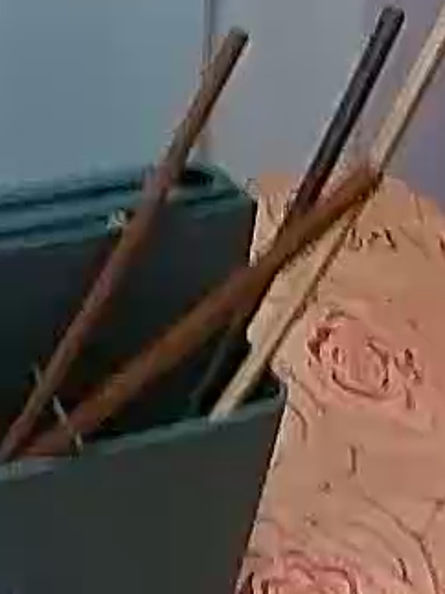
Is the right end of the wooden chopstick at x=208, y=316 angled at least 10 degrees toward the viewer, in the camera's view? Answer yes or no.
Yes.
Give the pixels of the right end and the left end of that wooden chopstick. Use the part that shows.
x=375, y=167 and x=34, y=459
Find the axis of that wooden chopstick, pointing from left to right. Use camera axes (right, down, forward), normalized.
[0.71, -0.60, -0.36]
